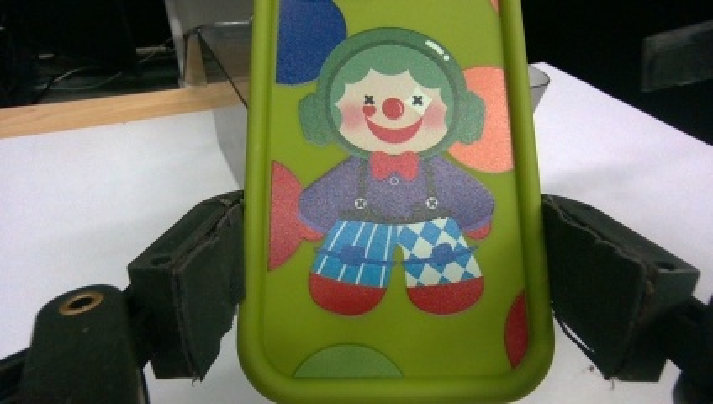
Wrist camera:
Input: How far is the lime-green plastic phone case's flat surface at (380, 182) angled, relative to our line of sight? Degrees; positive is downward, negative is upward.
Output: -12
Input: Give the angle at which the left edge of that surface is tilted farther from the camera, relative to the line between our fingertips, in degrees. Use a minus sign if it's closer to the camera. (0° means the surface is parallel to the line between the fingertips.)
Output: 0
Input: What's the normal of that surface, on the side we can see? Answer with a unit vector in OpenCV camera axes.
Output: [0.00, -0.16, -0.99]
